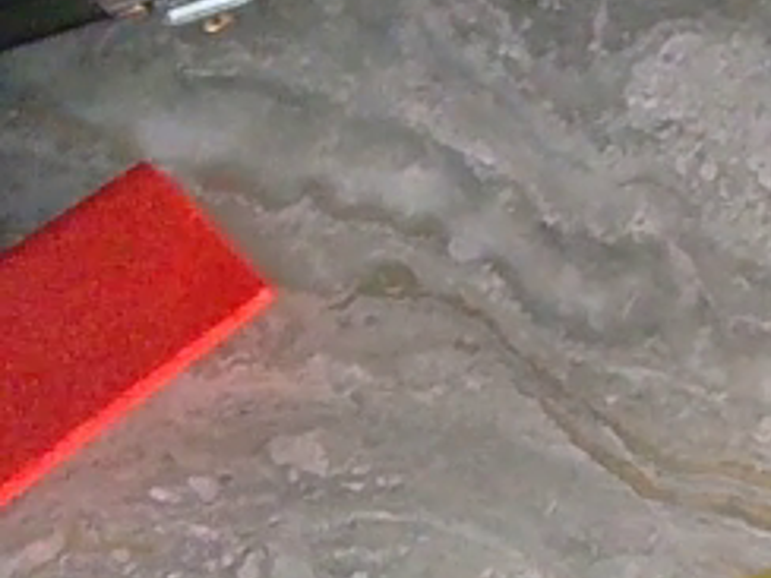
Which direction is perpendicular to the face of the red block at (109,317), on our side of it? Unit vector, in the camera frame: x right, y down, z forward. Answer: (0.04, 0.01, -1.00)
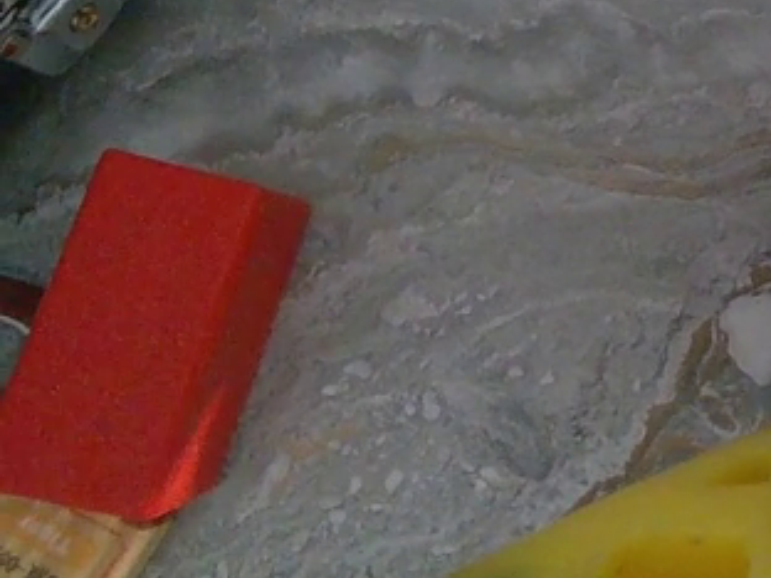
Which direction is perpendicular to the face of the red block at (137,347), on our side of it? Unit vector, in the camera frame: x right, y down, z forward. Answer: (-0.20, -0.01, -0.98)
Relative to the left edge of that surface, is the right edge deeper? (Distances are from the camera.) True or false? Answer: false
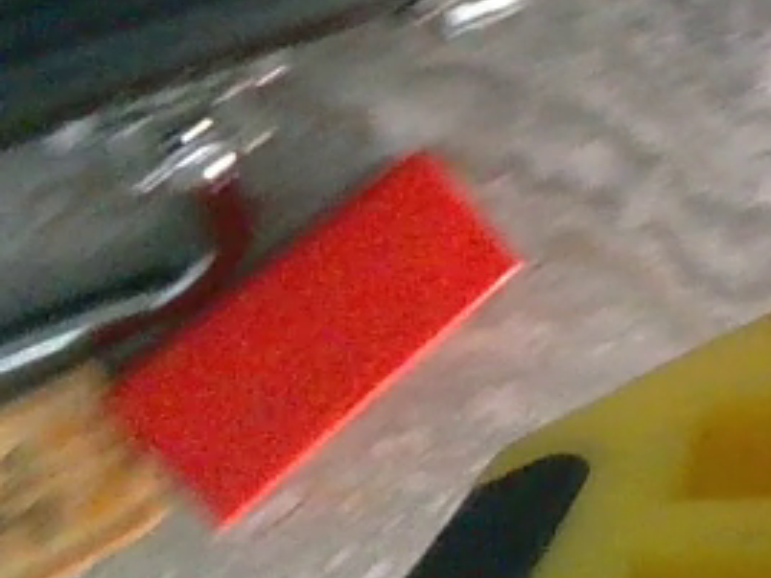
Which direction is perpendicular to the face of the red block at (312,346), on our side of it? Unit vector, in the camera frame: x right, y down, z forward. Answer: (0.15, 0.09, -0.98)
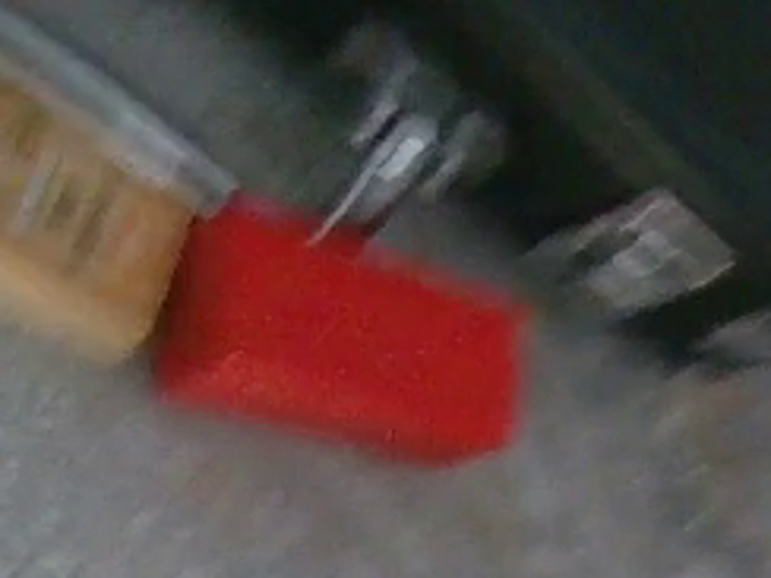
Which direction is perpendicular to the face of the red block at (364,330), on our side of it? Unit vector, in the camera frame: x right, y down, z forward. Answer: (0.52, -0.25, -0.82)
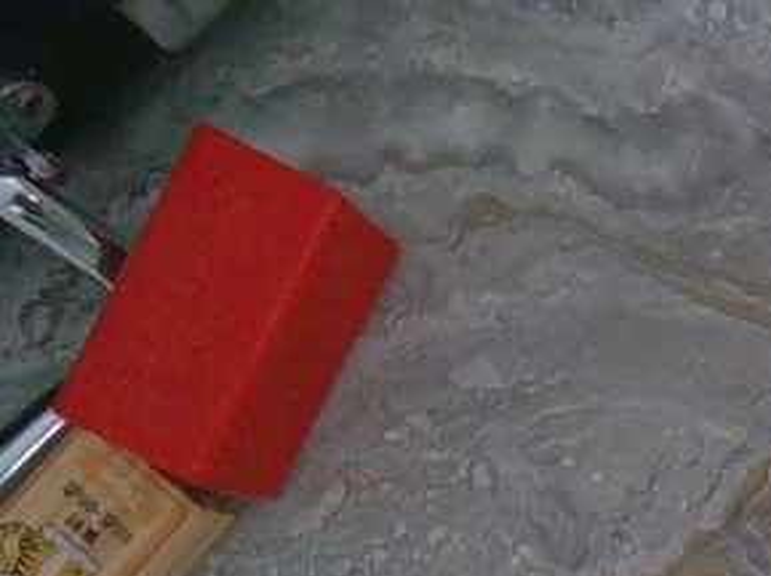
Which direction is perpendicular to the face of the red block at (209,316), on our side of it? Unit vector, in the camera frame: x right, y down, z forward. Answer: (-0.32, -0.25, -0.91)
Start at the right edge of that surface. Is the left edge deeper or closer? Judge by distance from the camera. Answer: deeper
